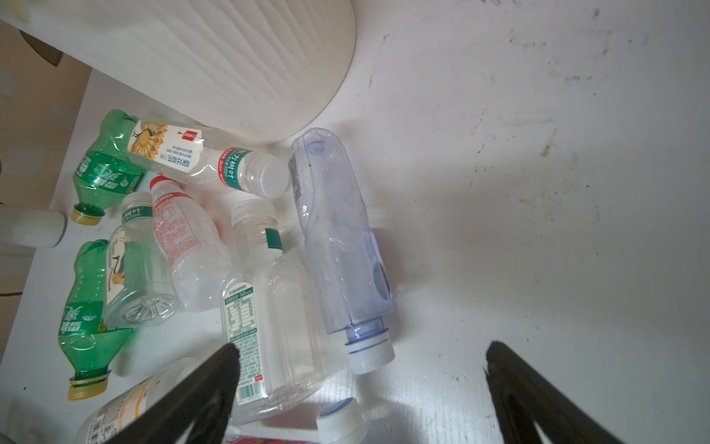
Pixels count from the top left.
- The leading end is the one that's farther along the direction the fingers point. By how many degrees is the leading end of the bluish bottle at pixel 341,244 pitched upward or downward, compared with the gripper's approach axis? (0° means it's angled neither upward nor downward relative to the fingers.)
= 44 deg up
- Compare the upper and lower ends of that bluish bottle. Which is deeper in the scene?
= upper
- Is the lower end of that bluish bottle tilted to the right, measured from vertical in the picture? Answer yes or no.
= yes
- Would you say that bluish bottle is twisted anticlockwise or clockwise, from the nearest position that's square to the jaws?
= anticlockwise
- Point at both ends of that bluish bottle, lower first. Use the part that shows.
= 377,369 and 309,129
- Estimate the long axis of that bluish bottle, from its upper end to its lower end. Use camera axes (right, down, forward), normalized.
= x=0.30, y=0.90, z=-0.31
